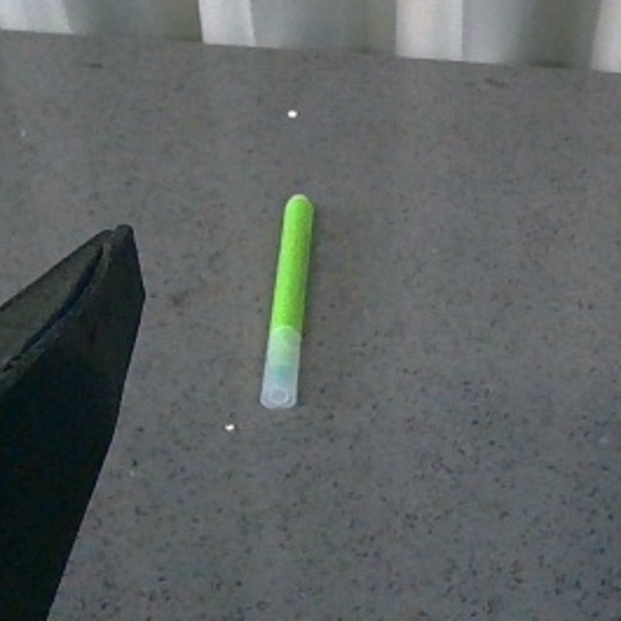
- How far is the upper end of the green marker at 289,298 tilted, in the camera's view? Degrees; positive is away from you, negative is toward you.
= 45
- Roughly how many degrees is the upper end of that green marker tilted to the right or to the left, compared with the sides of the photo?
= to the right by 6°
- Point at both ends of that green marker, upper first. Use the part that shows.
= 300,195 and 278,407
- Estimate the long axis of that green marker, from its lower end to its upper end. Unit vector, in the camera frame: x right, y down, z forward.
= (0.05, -0.72, 0.69)
